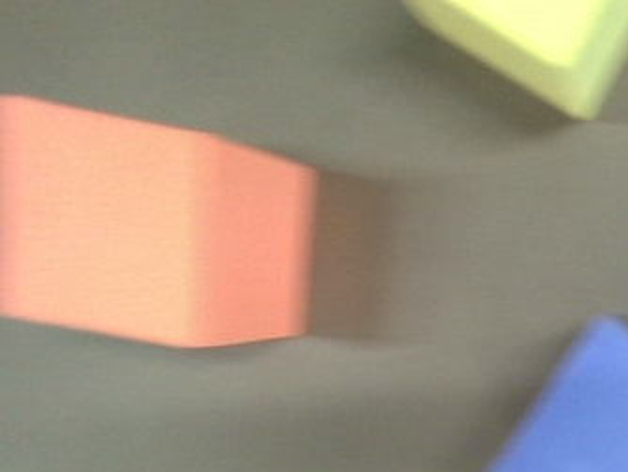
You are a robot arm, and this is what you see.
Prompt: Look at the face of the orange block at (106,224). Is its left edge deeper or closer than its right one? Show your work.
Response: Normal (right, down, forward): (-0.42, -0.07, -0.91)
Result: deeper

